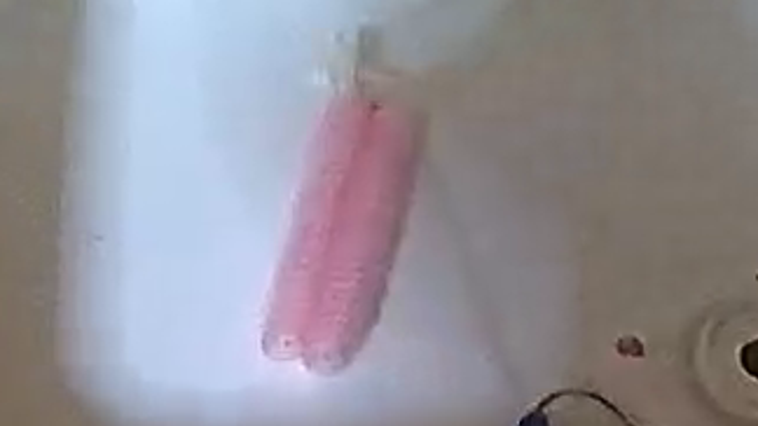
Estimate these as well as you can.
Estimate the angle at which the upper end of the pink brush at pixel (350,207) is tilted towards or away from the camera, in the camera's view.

29 deg away

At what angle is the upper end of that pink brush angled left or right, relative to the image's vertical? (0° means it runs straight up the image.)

13 deg right

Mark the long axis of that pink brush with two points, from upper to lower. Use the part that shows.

(386,43) and (312,371)

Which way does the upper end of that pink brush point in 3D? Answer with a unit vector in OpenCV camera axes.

x=0.17, y=-0.86, z=0.47

